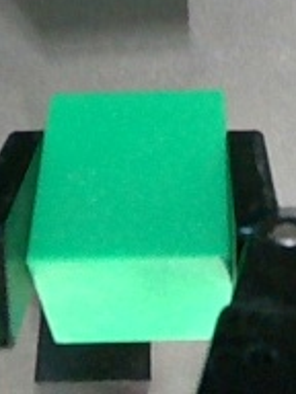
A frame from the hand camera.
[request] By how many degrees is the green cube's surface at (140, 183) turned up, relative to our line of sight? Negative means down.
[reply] 35
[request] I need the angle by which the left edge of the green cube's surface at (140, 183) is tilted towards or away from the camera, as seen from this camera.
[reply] away from the camera by 2 deg
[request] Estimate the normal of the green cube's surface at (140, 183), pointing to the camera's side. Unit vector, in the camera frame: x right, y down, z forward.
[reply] [-0.03, -0.56, -0.83]
